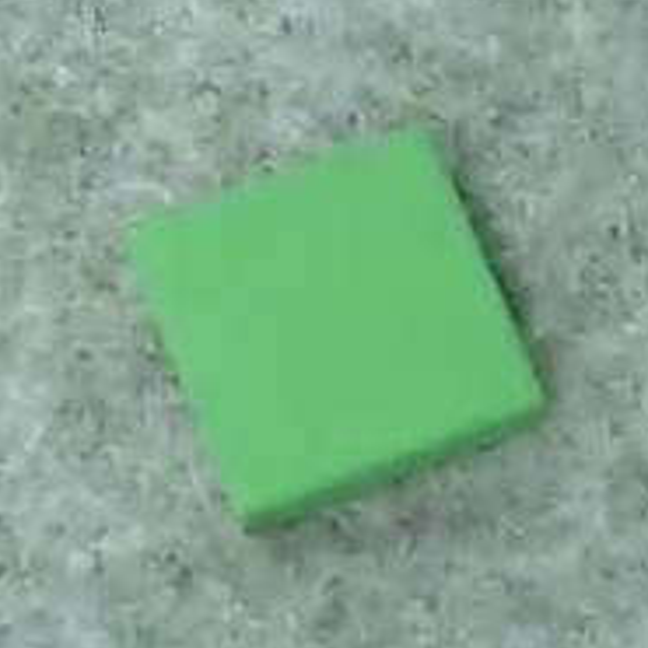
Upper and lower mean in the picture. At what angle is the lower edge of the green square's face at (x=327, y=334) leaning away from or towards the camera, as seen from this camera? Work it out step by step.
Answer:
Normal (right, down, forward): [-0.08, -0.31, -0.95]
Result: towards by 18°
